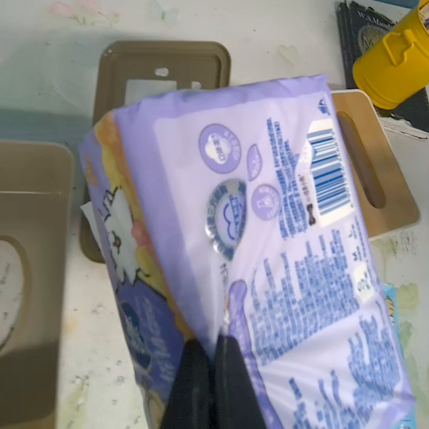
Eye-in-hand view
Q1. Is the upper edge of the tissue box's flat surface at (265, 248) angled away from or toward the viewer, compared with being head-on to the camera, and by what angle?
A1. Away from the viewer by 6 degrees.

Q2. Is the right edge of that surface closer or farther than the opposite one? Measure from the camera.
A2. Farther.

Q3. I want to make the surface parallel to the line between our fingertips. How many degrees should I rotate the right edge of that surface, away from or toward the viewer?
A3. Turn it toward the viewer by 37 degrees.

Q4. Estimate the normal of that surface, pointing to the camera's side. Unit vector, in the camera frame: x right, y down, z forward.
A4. x=0.60, y=-0.13, z=-0.79

